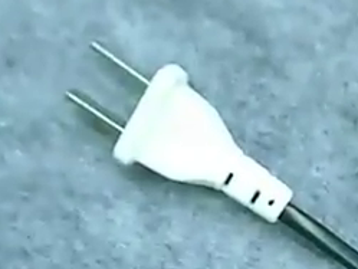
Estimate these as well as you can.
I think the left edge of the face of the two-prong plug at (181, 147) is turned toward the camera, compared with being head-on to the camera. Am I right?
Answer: No.
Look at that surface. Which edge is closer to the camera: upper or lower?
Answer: The upper edge.
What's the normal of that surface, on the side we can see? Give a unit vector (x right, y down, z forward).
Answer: [-0.18, 0.20, -0.96]
